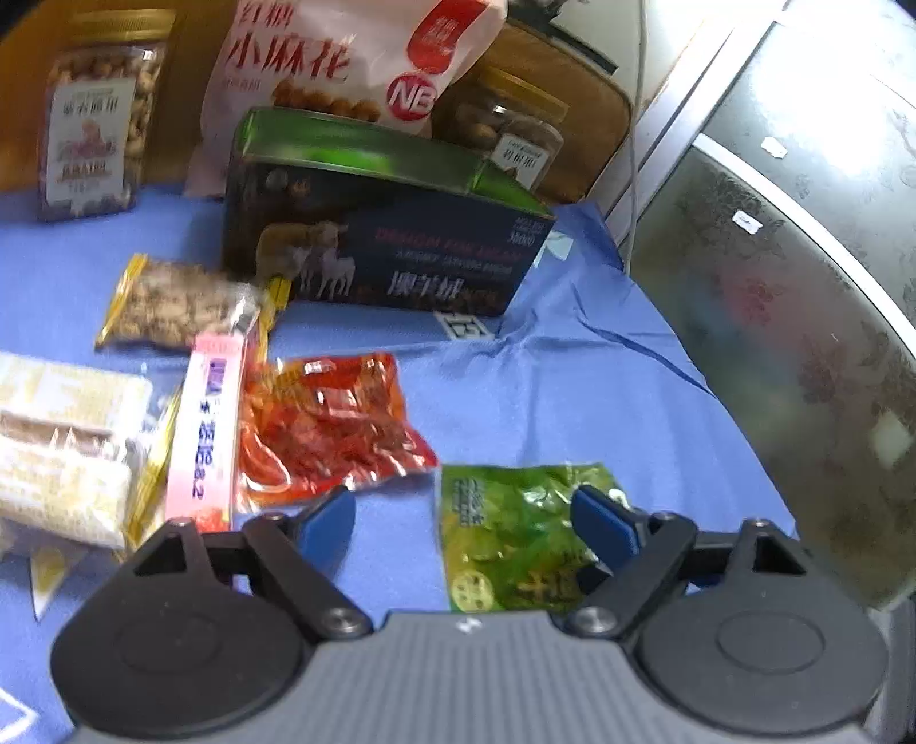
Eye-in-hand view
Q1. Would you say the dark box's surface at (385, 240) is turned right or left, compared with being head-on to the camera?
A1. right

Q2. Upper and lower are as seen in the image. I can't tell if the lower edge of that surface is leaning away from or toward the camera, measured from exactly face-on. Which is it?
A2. away from the camera

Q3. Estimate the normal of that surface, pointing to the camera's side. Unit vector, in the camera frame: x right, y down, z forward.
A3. x=0.37, y=0.71, z=-0.60

